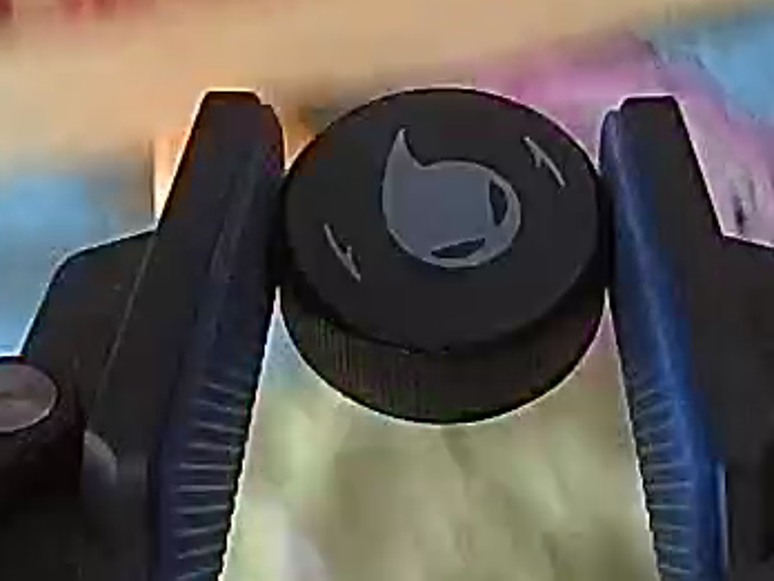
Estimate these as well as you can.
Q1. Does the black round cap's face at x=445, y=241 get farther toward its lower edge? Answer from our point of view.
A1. No

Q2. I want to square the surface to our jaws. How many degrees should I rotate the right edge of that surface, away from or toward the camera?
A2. Turn it away from the camera by 2 degrees

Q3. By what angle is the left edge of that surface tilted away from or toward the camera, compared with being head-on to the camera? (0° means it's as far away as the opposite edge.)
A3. Away by 1 degree

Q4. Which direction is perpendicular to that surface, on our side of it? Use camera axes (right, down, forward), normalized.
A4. (-0.06, -0.37, -0.93)

